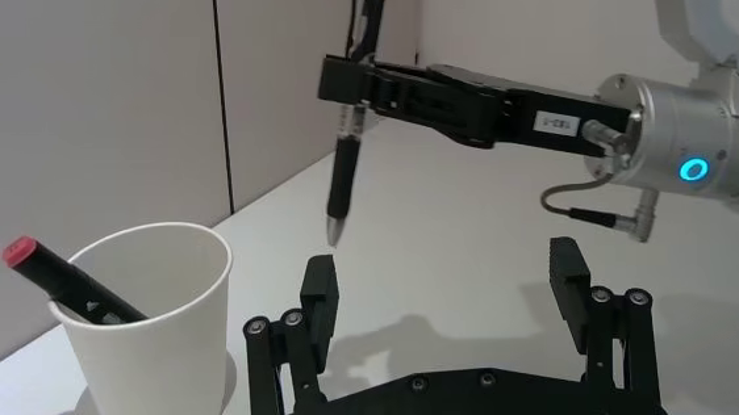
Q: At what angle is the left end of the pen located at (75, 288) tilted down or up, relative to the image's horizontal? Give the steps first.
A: Ends: left (7, 247); right (138, 326)
Result: 31 degrees up.
